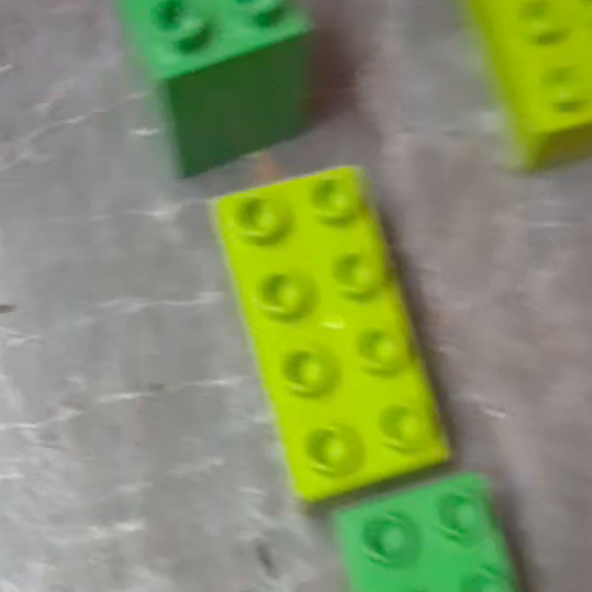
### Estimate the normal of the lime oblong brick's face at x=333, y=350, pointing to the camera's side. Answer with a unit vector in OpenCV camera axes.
(0.03, -0.36, -0.93)

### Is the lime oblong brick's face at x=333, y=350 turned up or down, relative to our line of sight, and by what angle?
Up by 18 degrees.

